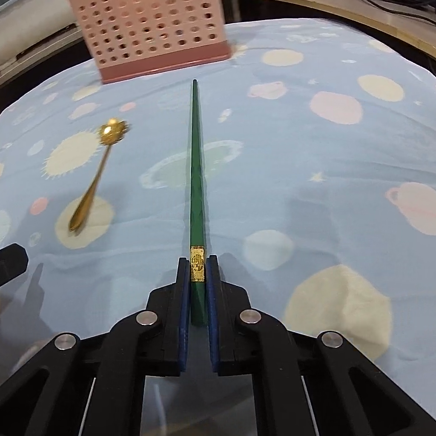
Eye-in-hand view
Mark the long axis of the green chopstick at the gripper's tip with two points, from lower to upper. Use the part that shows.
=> (198,326) and (195,79)
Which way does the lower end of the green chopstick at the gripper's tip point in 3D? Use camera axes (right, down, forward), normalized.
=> x=0.06, y=0.79, z=-0.61
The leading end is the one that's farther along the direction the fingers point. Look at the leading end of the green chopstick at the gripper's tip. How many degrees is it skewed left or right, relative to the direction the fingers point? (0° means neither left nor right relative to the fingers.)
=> 1° left
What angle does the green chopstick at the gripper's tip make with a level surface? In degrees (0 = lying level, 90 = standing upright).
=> 2°
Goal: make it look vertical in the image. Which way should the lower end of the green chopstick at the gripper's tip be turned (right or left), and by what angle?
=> Turn it 1° left
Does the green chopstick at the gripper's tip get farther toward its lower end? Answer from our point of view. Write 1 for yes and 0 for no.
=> 0
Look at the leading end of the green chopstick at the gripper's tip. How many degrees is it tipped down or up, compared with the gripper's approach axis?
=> 34° up
